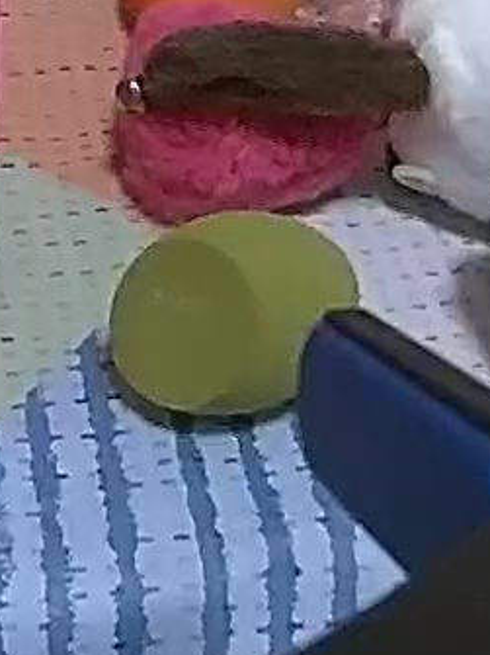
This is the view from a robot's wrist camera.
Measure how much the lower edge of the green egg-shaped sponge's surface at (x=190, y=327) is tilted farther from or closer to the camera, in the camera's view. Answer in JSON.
{"direction": "farther", "degrees": 8}
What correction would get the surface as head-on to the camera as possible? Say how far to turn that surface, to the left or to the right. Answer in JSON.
{"turn": "right", "degrees": 31}
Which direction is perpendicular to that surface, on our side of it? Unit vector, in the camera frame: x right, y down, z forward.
x=-0.48, y=0.13, z=-0.87
